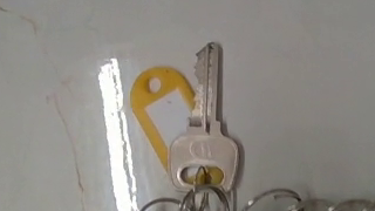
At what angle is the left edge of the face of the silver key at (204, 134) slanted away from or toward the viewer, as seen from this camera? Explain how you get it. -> Normal (right, down, forward): [-0.25, -0.12, -0.96]
Result: Away from the viewer by 12 degrees
